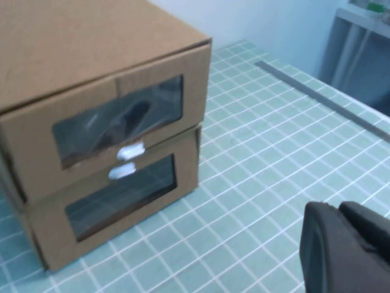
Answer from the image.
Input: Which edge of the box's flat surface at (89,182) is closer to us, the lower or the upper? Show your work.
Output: Normal (right, down, forward): x=0.64, y=0.52, z=-0.56
Result: Upper
